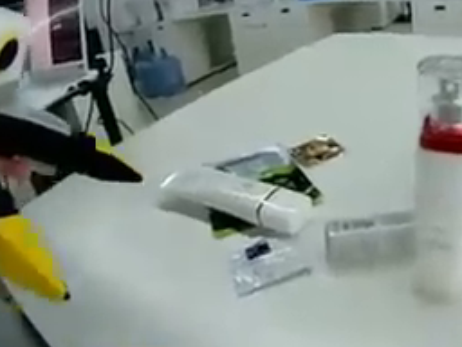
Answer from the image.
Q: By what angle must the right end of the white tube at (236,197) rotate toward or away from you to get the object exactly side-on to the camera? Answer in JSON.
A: {"turn": "away", "degrees": 43}
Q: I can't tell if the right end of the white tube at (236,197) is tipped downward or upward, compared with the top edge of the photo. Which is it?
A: Down.
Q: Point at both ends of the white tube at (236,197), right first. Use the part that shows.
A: (308,219) and (164,174)
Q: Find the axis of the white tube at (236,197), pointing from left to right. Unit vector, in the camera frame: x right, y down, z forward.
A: (0.71, 0.19, -0.68)
